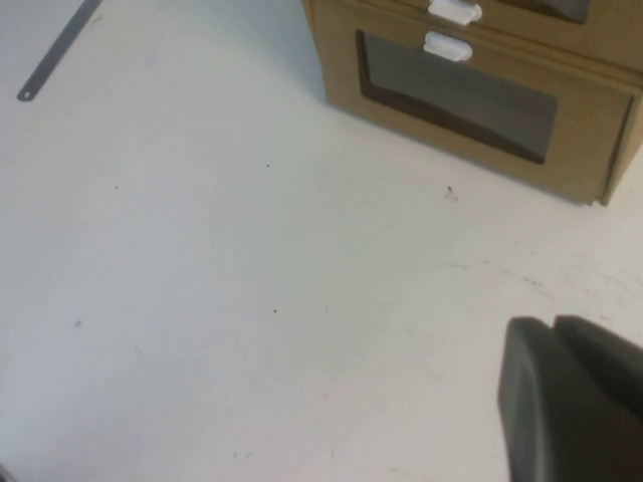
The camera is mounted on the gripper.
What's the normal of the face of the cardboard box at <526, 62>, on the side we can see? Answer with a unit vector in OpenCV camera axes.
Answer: x=-0.57, y=0.77, z=-0.29
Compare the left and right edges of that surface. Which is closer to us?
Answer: The right edge
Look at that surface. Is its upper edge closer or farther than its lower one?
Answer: Closer
